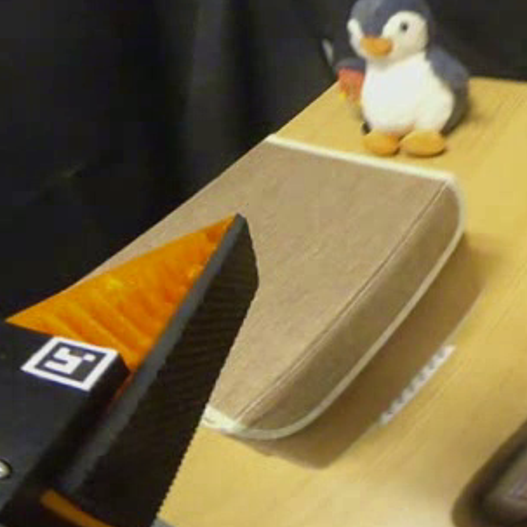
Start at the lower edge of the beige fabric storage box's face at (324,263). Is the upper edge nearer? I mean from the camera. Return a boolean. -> false
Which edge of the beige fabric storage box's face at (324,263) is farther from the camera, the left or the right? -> left
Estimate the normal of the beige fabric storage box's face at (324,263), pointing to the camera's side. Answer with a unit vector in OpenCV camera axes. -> x=-0.38, y=-0.57, z=-0.73
